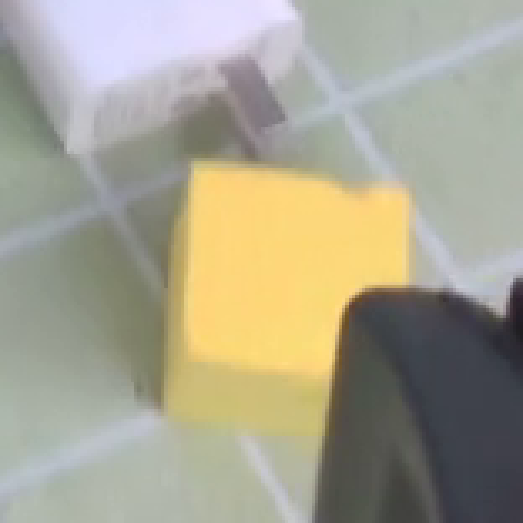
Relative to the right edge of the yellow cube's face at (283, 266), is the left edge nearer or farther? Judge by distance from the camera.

nearer

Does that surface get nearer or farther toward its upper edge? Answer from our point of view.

farther

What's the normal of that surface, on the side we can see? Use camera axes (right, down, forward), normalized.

x=0.14, y=-0.34, z=-0.93

